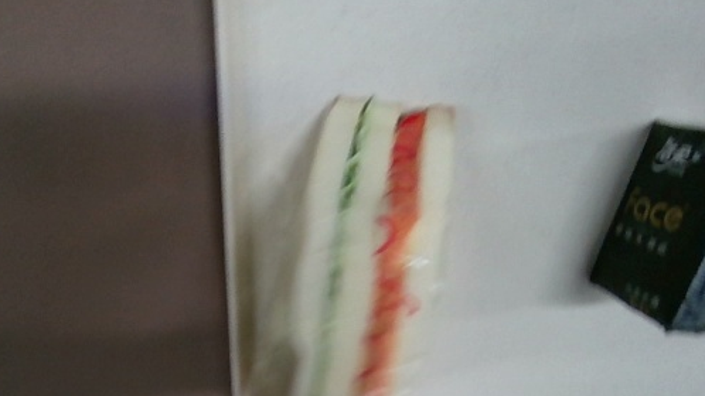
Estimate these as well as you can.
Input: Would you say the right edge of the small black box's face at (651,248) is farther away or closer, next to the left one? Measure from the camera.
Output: closer
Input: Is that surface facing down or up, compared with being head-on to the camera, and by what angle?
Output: up by 10 degrees
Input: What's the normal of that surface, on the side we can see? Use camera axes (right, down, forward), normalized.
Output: (-0.95, -0.12, -0.28)
